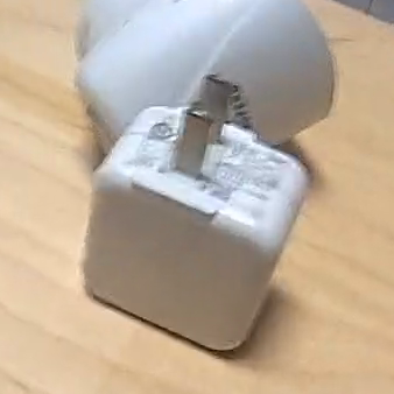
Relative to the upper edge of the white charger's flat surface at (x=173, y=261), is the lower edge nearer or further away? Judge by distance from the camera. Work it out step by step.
Normal (right, down, forward): x=-0.31, y=0.57, z=-0.76
Result: Further away
